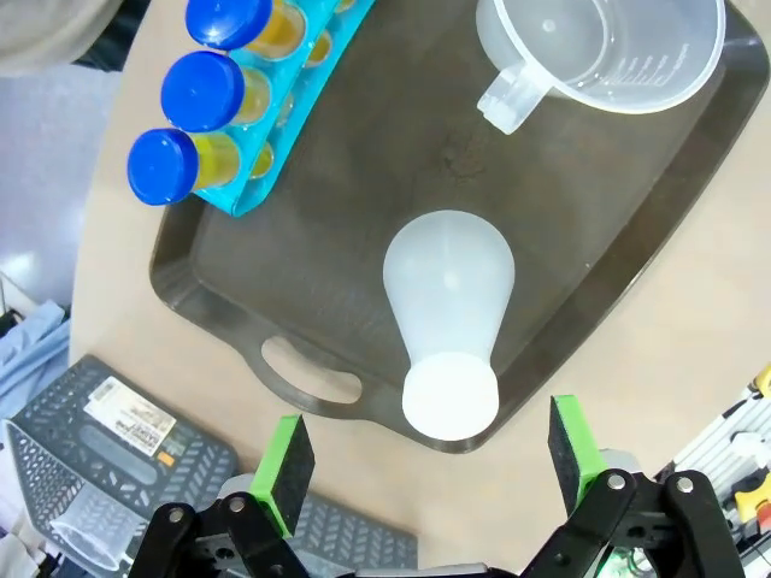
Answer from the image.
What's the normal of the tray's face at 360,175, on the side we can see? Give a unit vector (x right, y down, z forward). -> x=-0.12, y=0.45, z=-0.89
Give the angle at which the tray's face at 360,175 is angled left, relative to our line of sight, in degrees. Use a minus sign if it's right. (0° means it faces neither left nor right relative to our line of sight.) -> 10
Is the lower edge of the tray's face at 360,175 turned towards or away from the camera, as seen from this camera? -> Away from the camera.
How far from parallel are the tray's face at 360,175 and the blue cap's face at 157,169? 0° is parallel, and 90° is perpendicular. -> 4°.
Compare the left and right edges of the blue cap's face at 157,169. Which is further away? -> The left edge.
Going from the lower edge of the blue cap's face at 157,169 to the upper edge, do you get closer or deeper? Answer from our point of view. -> Closer.
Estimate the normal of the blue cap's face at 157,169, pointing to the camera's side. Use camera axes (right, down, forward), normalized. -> x=-0.11, y=0.39, z=-0.92
